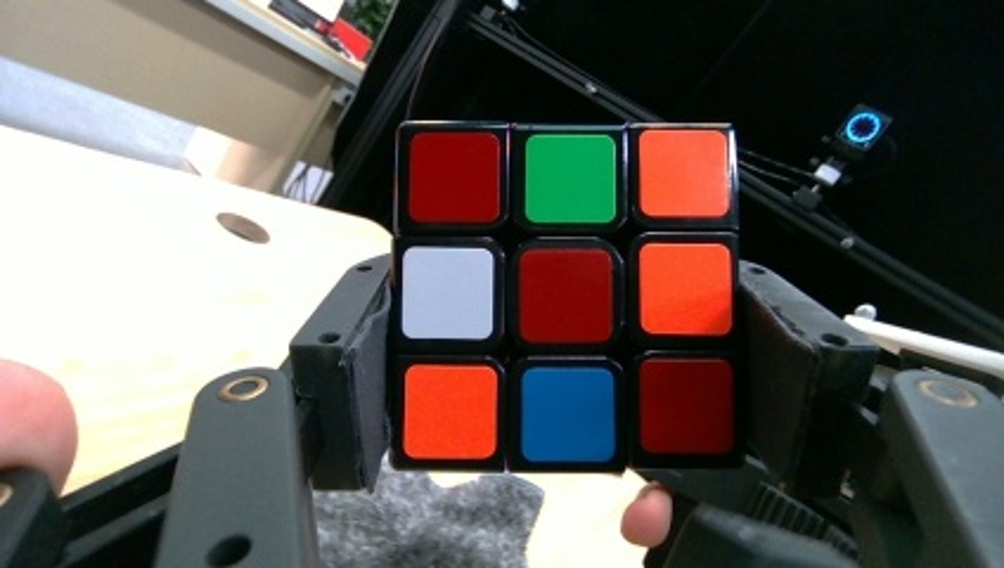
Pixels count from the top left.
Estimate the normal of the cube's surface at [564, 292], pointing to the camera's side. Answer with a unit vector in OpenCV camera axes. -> (-0.02, -0.09, -1.00)
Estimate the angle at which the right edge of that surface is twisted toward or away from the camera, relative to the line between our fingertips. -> Toward by 1°.
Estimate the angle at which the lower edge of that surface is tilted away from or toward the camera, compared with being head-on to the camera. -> Toward by 4°.
